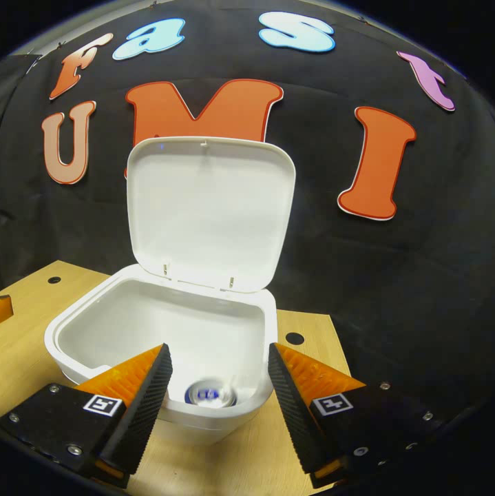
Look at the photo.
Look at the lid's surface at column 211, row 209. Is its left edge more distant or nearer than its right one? More distant.
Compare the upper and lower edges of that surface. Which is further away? Lower.
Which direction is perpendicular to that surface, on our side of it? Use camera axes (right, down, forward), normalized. x=-0.12, y=0.35, z=-0.93
